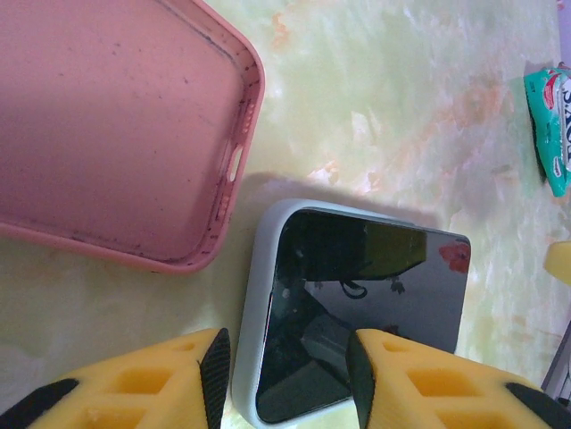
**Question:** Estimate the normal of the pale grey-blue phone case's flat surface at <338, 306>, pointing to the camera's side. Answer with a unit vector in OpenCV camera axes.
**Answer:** [0.64, 0.04, -0.77]

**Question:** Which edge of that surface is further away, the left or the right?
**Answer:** Right.

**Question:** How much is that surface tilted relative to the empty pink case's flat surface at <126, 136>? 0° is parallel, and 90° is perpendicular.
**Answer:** 6°.

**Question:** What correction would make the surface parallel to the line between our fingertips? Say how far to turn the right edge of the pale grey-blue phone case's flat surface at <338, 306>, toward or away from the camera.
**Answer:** Turn it 41° toward the camera.

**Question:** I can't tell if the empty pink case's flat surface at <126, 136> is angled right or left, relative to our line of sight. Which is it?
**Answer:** Right.

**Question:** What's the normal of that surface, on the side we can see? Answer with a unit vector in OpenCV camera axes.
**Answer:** [0.67, -0.04, -0.74]

